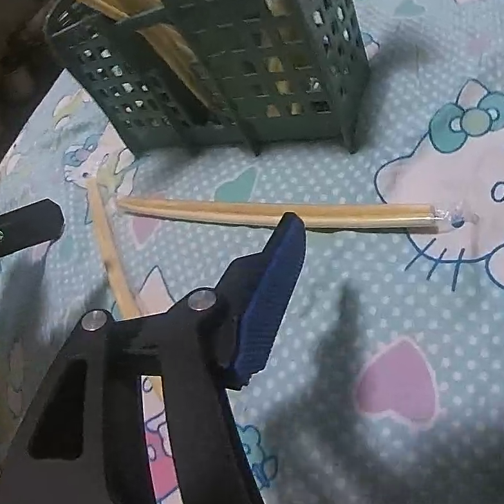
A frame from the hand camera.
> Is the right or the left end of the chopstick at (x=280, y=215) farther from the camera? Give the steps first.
Ends: right (x=445, y=214); left (x=117, y=204)
Axis, left to right (right, down, forward): (0.83, 0.05, -0.55)
Result: The left end.
